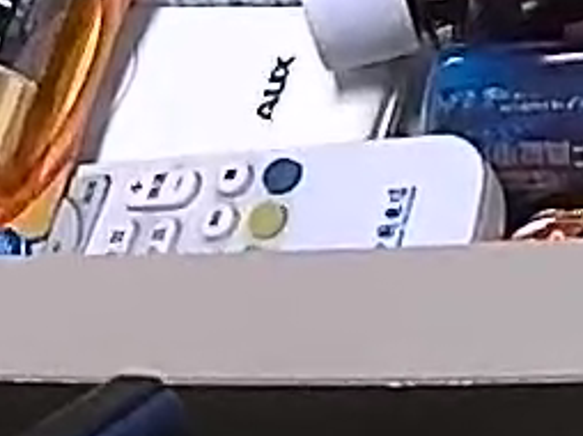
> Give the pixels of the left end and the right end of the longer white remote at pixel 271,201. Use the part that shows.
42,212 and 501,187
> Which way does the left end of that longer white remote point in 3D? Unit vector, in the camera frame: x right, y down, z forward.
[-0.83, 0.05, 0.56]
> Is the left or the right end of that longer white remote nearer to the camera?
right
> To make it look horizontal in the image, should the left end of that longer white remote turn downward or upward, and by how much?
turn it up by 3 degrees
